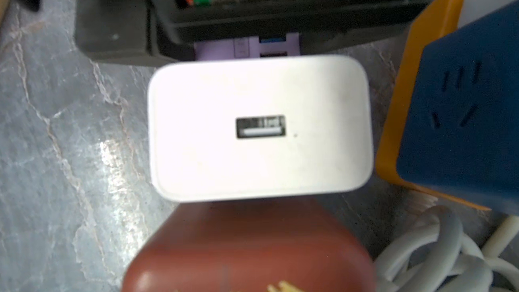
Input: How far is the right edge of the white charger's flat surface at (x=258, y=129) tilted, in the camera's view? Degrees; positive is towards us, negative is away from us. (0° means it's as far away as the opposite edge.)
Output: -3
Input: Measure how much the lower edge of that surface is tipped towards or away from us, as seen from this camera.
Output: towards by 5°
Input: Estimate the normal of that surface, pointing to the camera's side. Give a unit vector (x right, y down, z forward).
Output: x=0.05, y=-0.04, z=-1.00
